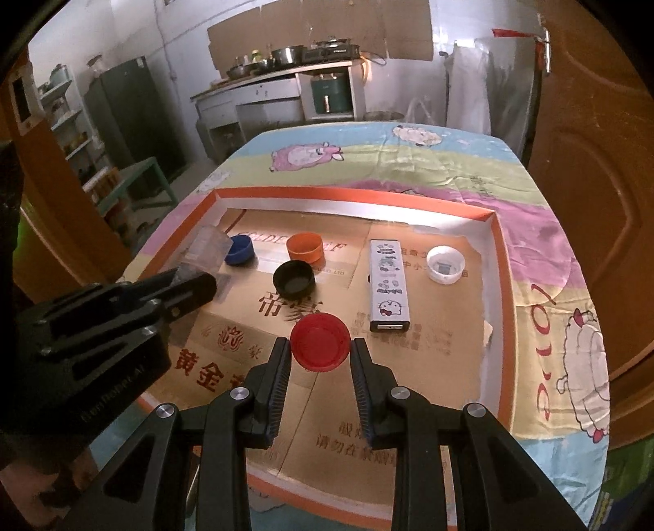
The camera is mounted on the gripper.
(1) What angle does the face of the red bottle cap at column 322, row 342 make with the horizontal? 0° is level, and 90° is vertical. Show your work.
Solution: Normal (right, down, forward): x=-0.13, y=-0.42, z=-0.90
Up: x=-0.14, y=-0.66, z=-0.74
Result: 16 degrees
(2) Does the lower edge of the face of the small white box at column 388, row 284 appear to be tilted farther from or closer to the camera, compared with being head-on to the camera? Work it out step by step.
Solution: Normal (right, down, forward): x=-0.11, y=-0.71, z=-0.70
Result: Closer
